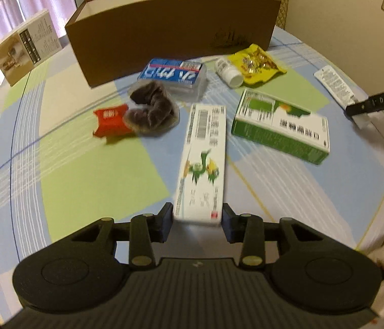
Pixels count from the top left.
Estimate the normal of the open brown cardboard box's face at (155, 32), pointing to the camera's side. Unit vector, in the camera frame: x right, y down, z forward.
x=0.35, y=0.85, z=-0.40
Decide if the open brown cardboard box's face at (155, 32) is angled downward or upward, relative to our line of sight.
Down
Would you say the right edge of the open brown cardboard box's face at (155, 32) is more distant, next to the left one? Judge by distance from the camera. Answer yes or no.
Yes
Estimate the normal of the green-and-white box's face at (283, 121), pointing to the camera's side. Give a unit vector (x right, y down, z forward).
x=-0.02, y=-0.46, z=-0.89
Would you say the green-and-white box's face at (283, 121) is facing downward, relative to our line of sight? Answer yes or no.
No
